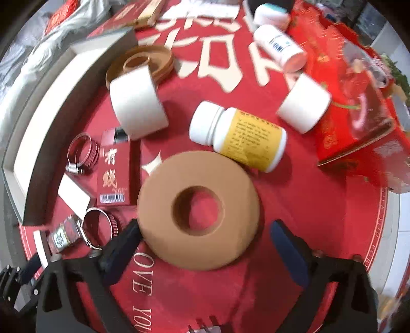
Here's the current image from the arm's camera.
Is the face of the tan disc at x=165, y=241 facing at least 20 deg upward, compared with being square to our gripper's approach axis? Yep.
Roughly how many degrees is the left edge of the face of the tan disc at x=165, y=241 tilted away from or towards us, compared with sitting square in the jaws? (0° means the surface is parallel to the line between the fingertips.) Towards us by 1 deg.
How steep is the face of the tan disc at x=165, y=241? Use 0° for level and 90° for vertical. 3 deg.
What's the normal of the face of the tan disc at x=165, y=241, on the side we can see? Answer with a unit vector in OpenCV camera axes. (0.02, -0.32, -0.95)
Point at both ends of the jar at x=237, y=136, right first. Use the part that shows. x=282, y=156 and x=192, y=118
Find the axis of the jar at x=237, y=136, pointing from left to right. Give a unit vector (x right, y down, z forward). (0.91, 0.39, -0.17)
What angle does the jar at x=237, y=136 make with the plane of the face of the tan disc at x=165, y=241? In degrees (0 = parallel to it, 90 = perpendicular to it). 3 deg.
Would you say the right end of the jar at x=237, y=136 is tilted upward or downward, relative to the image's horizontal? Downward.
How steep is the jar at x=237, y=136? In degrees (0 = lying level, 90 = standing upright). 5 deg.
